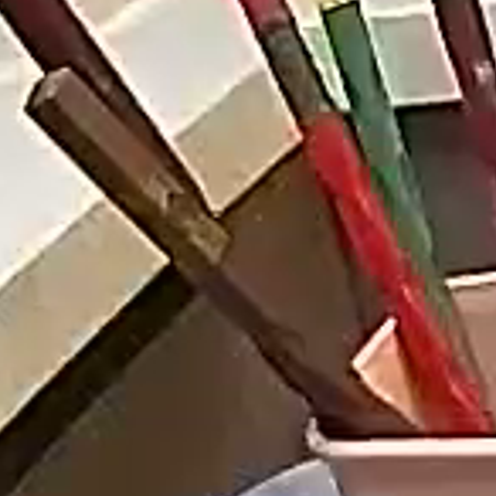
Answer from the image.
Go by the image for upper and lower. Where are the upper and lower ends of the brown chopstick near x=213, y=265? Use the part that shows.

x=46, y=69 and x=385, y=460

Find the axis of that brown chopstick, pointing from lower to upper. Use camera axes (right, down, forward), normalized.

(-0.54, -0.62, -0.57)

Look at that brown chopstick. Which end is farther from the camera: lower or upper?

Lower.

